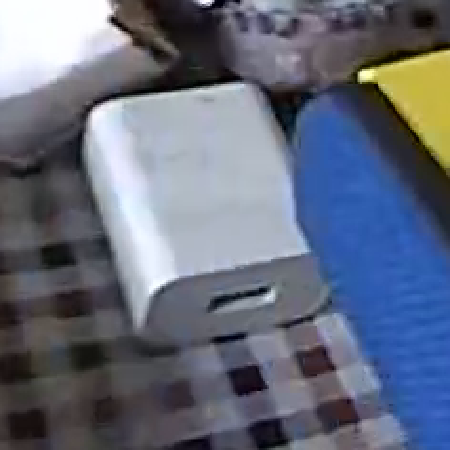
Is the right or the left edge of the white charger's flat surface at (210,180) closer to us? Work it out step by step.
Normal (right, down, forward): x=0.14, y=-0.63, z=-0.76
Result: left
